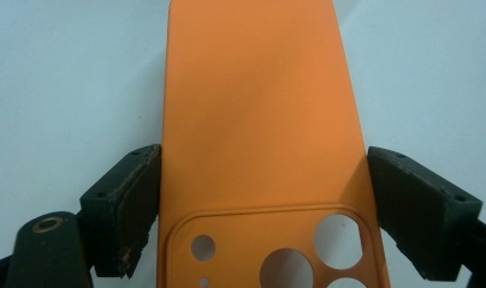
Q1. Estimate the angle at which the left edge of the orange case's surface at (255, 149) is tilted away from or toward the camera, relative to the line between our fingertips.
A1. 0°.

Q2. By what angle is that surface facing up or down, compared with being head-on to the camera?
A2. 18° up.

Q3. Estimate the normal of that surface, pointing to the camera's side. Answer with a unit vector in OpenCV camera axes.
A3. [0.00, -0.33, -0.94]

